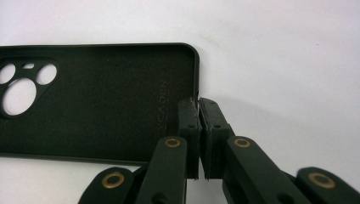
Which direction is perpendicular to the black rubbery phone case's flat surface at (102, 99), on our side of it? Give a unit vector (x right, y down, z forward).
[-0.12, -0.29, -0.95]

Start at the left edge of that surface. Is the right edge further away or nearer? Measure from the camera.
nearer

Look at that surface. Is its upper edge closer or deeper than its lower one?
deeper

